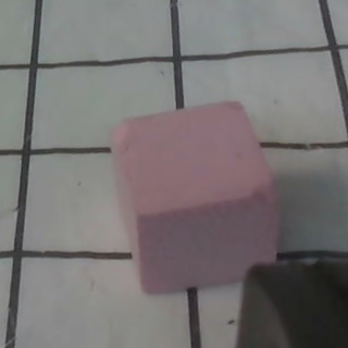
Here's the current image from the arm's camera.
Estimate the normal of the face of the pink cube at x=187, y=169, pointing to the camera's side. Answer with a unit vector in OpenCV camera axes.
x=-0.01, y=-0.62, z=-0.78

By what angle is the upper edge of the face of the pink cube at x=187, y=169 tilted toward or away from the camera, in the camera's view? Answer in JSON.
{"direction": "away", "degrees": 39}

